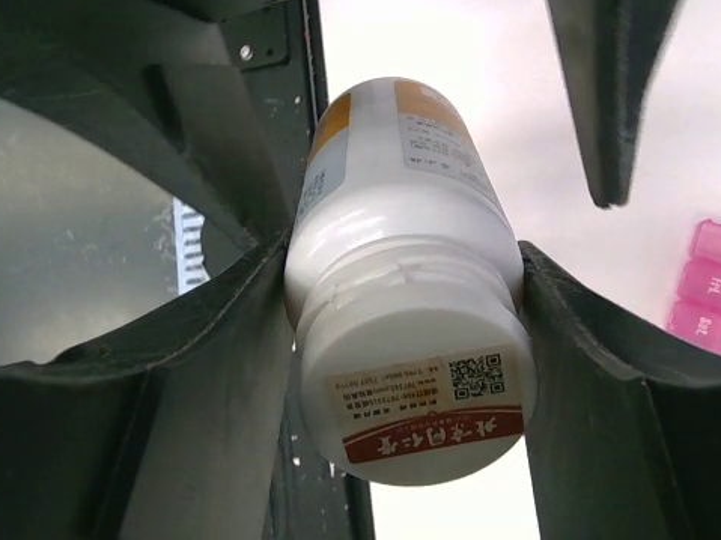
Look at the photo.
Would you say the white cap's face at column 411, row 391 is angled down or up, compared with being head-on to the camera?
Down.
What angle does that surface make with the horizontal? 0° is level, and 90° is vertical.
36°.
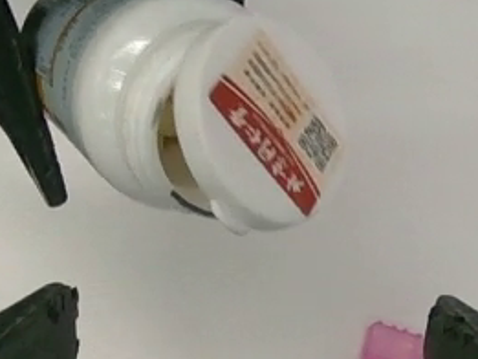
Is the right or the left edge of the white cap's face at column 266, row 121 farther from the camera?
Right.
